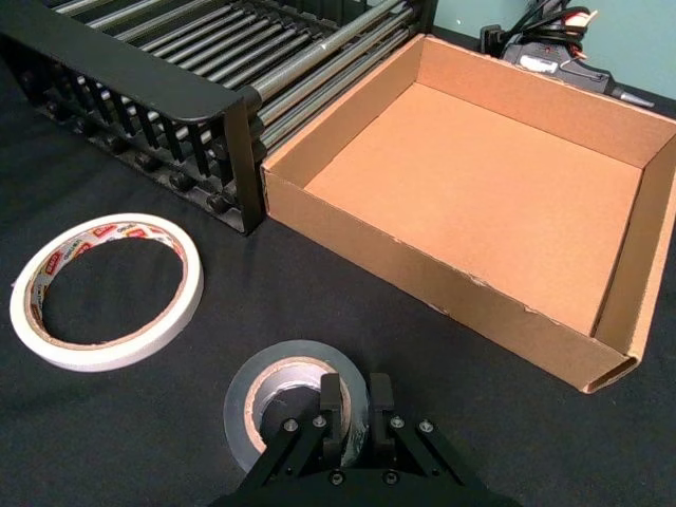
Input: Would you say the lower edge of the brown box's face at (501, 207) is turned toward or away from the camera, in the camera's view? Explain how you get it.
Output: Normal (right, down, forward): [0.03, -0.61, -0.79]
Result: toward
